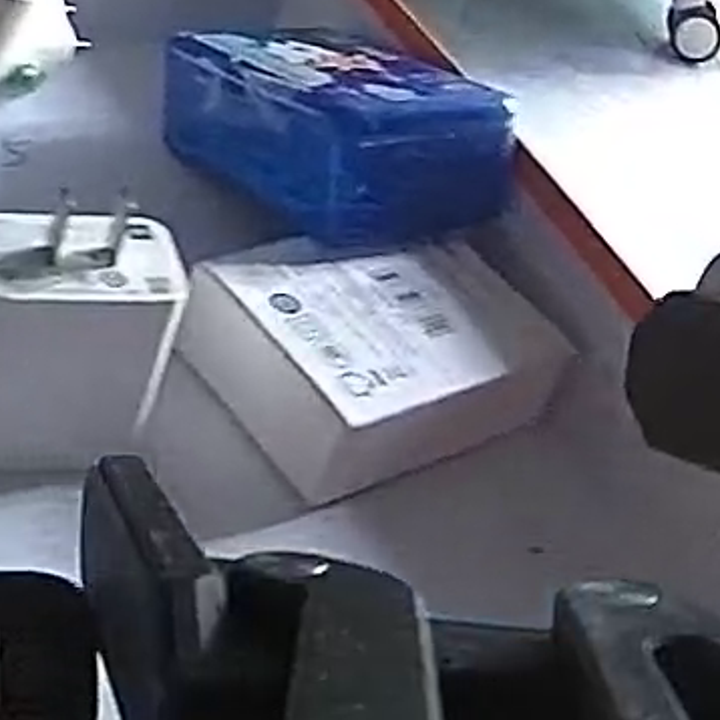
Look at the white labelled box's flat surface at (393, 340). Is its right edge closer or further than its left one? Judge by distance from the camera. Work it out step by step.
Normal (right, down, forward): [0.30, -0.74, -0.60]
Result: Further
